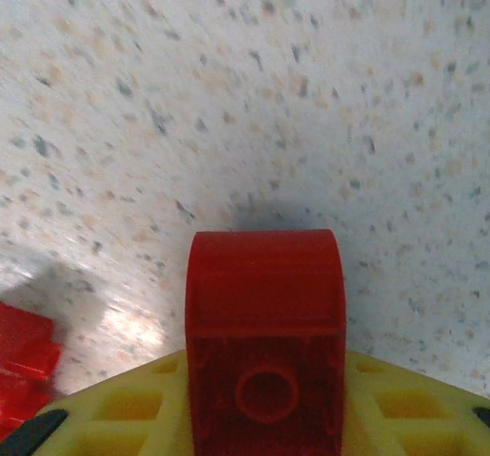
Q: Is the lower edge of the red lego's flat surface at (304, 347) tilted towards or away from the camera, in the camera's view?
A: Away.
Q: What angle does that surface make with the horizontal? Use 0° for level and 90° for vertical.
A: 5 degrees.
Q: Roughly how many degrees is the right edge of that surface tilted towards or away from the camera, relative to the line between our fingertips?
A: Away by 1 degree.
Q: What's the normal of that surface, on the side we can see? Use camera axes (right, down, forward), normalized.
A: [-0.04, 0.09, -0.99]
